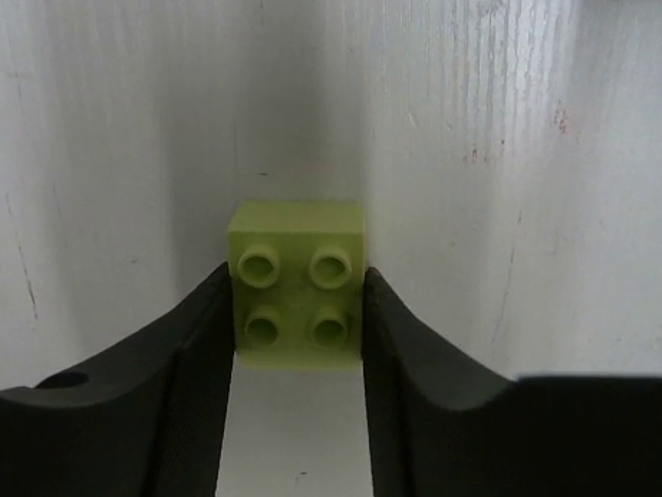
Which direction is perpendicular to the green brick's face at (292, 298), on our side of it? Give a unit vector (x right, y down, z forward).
[-0.02, 0.38, -0.93]
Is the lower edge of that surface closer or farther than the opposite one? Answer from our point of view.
Farther
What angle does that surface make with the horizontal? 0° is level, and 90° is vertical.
4°
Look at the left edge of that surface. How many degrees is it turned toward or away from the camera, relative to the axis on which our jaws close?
2° away from the camera
